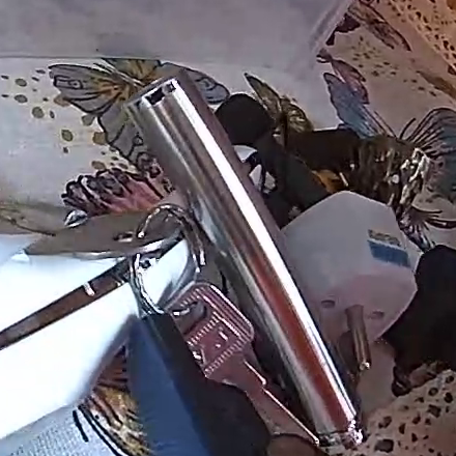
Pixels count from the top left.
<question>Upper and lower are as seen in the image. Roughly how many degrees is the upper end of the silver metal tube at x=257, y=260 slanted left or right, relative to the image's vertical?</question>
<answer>27° left.</answer>
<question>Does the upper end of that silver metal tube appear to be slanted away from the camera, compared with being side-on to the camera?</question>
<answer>No.</answer>
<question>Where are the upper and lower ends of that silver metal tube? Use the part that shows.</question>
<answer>x=157, y=81 and x=342, y=444</answer>
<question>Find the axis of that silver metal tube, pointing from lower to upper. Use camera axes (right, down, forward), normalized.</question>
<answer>[-0.42, -0.74, -0.52]</answer>
